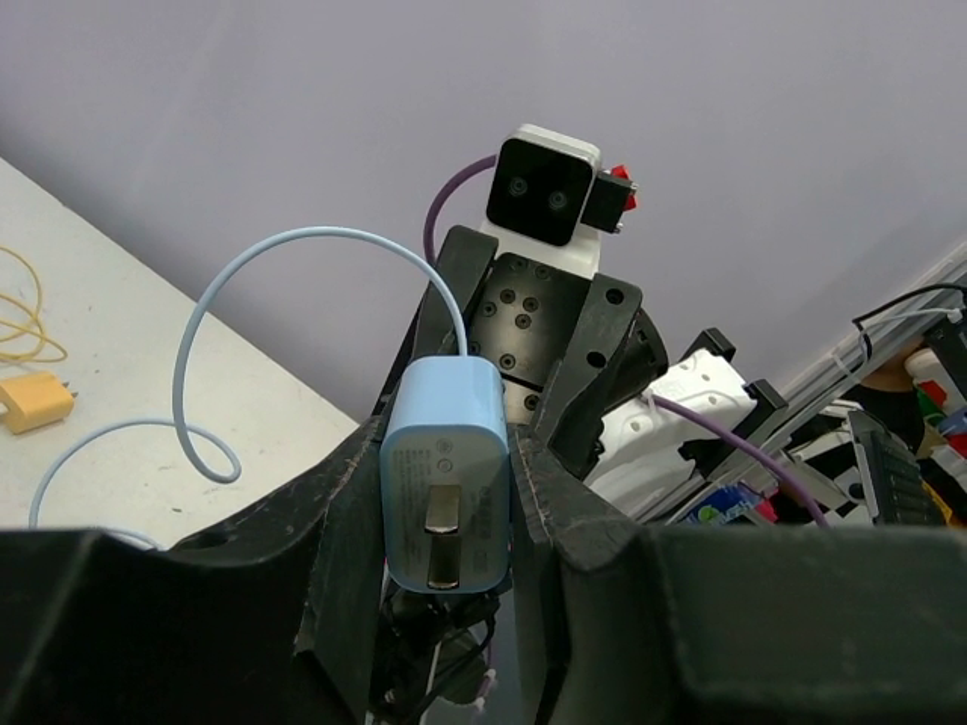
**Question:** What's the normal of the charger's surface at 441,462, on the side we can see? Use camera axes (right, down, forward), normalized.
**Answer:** x=0.03, y=0.29, z=-0.95

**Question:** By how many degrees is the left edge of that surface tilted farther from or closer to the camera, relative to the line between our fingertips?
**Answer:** 1° closer to the camera

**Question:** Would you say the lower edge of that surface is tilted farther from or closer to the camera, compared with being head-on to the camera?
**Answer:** Farther from the camera

